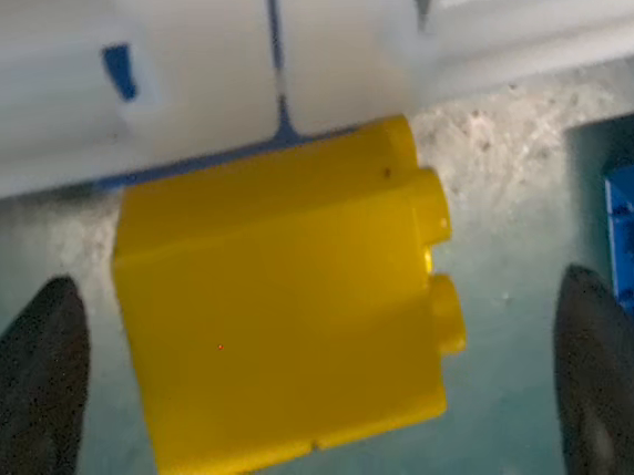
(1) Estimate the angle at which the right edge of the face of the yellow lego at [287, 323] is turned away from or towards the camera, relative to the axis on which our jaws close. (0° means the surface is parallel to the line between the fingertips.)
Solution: 4 degrees away.
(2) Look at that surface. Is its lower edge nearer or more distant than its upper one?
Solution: More distant.
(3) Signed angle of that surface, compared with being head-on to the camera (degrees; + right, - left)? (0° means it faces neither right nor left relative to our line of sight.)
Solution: 4
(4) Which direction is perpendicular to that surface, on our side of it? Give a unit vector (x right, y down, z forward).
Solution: [0.09, 0.55, -0.83]
